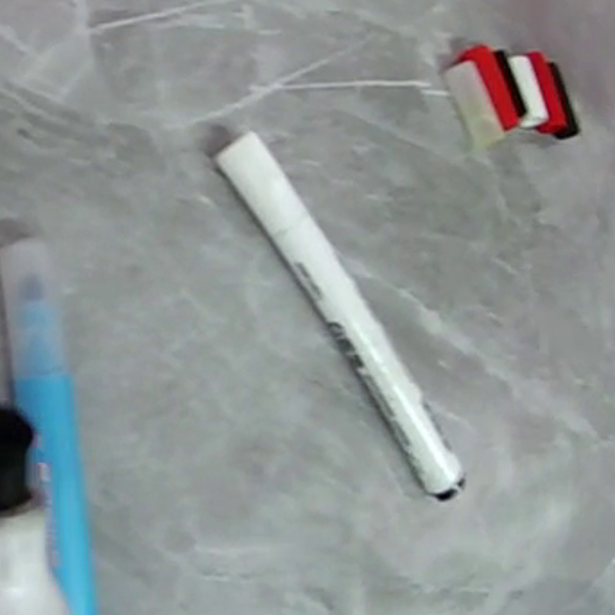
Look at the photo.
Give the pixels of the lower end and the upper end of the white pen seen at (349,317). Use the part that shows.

(450,498) and (231,142)

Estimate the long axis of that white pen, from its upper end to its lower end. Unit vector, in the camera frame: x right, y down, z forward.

[0.54, 0.81, 0.23]

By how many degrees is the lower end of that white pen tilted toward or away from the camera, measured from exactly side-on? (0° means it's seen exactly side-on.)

away from the camera by 17°

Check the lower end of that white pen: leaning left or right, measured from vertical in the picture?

right

